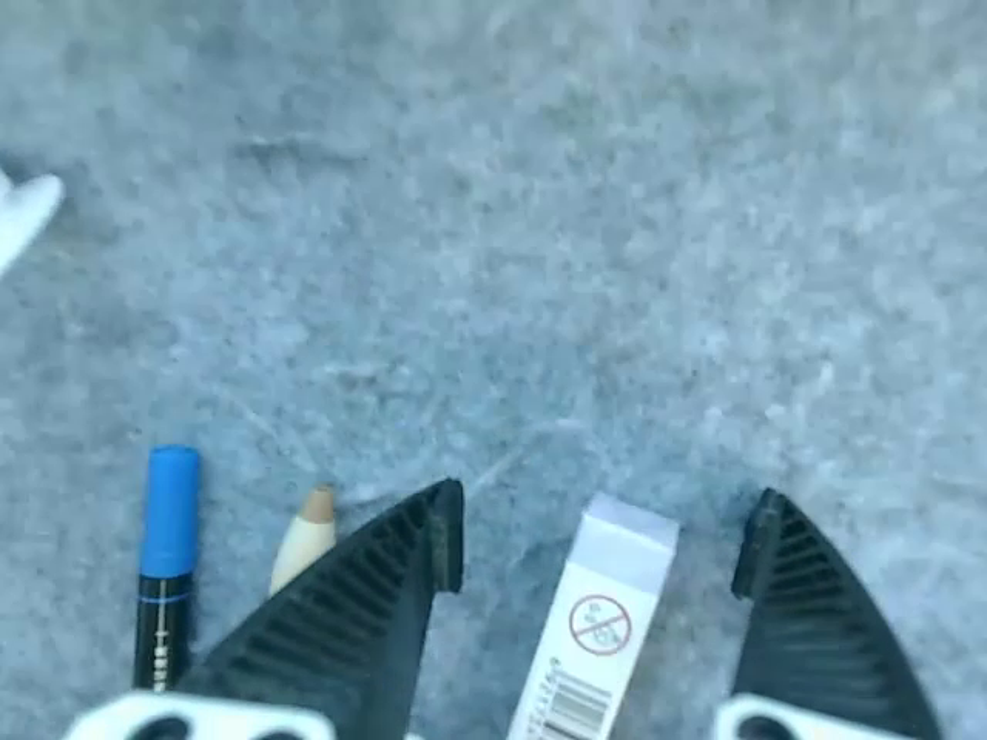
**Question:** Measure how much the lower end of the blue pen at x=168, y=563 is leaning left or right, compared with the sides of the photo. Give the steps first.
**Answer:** Ends: lower x=156, y=690; upper x=179, y=446
Result: left by 5 deg

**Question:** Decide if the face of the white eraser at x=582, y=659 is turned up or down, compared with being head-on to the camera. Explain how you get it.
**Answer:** Normal (right, down, forward): [-0.30, 0.08, -0.95]
Result: down

